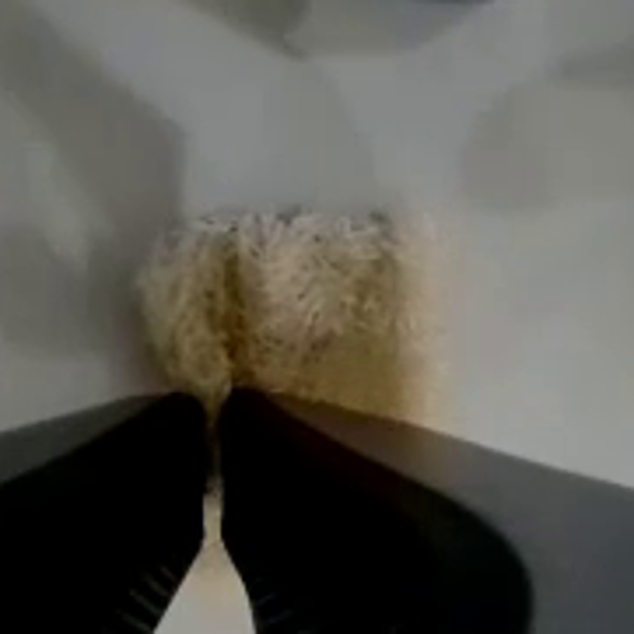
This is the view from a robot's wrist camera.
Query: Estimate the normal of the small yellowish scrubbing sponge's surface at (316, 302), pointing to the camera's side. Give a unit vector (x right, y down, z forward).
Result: x=0.28, y=0.39, z=-0.87
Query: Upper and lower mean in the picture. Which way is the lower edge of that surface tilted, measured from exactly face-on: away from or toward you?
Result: away from me
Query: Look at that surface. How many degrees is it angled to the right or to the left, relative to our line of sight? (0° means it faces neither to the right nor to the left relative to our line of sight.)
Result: to the right by 18°
